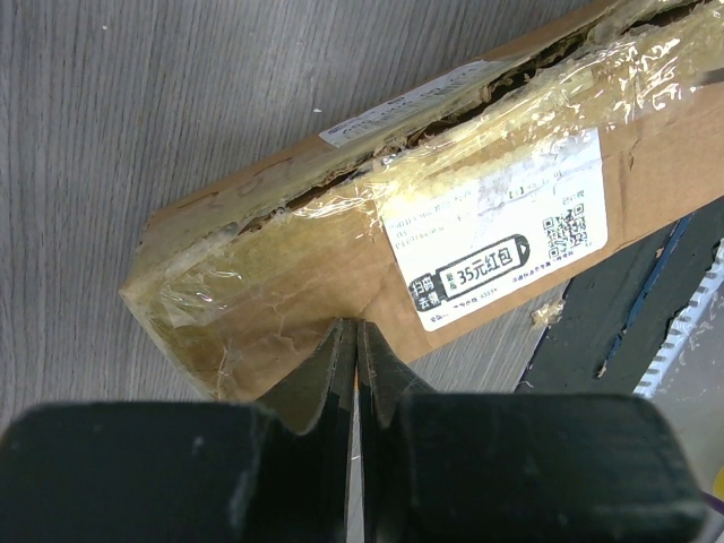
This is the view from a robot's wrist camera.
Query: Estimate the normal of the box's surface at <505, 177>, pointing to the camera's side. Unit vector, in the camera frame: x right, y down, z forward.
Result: [0.25, 0.41, -0.87]
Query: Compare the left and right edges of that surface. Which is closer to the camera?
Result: The left edge.
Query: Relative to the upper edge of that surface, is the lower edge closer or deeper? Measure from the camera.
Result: Deeper.
